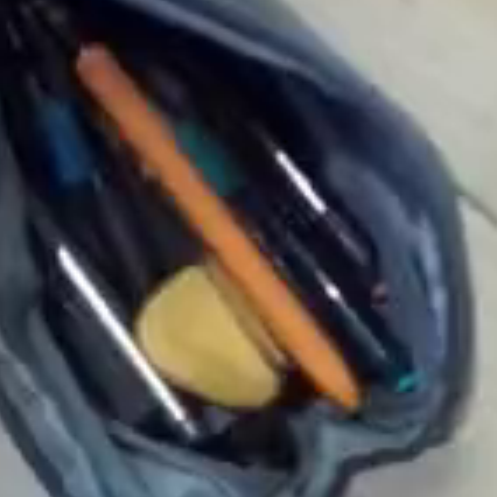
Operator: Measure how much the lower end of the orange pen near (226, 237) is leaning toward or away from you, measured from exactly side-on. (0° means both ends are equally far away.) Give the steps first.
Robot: Ends: lower (356, 409); upper (83, 49)
Axis, upper to lower (right, down, forward): x=0.60, y=0.78, z=-0.19
Result: 12 degrees toward me
